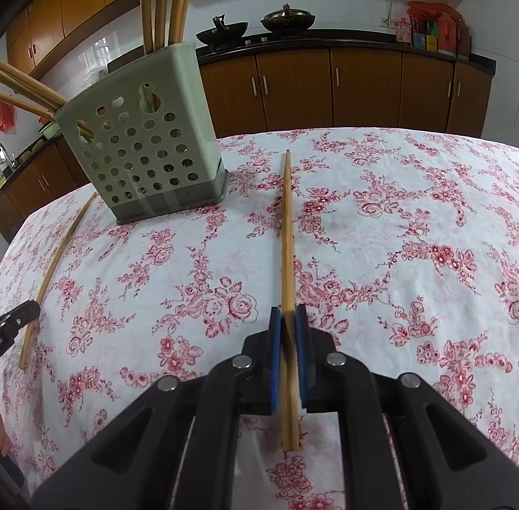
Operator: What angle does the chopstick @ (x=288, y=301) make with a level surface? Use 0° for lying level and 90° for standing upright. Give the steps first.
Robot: Ends: lower (x=290, y=451); upper (x=286, y=149)
Axis, upper to lower (right, down, forward): [-0.06, 0.78, -0.62]
Up: [-0.19, -0.64, -0.75]
Result: 1 deg
